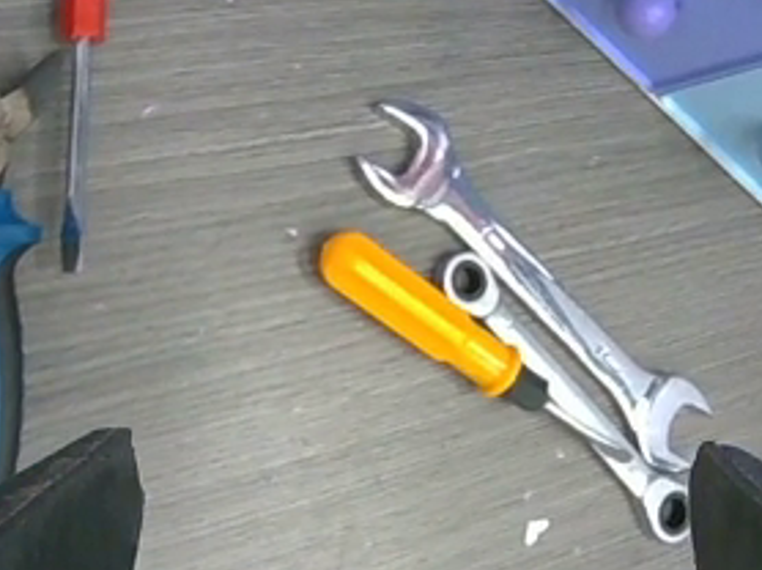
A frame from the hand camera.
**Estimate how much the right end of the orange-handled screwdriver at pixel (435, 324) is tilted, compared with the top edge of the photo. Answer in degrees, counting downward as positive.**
36

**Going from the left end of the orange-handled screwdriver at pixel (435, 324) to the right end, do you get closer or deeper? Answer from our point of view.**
Deeper.

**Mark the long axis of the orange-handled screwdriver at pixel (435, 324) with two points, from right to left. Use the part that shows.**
(545, 405) and (326, 243)

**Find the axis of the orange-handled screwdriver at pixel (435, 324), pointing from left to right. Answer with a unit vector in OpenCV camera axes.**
[0.76, 0.56, 0.33]

